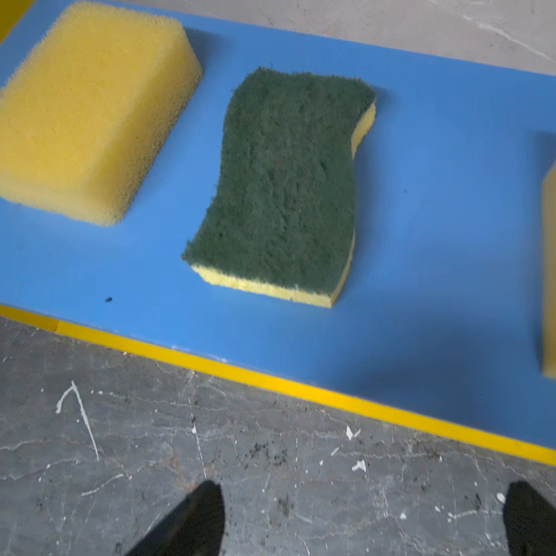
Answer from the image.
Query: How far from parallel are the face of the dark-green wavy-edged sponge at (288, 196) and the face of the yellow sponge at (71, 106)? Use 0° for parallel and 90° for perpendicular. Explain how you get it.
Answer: Normal (right, down, forward): (-0.25, -0.36, -0.90)
Other normal: (-0.24, -0.40, -0.89)
Result: 3 degrees
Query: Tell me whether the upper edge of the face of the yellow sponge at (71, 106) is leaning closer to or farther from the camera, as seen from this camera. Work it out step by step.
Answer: Normal (right, down, forward): (-0.24, -0.40, -0.89)
Result: Farther
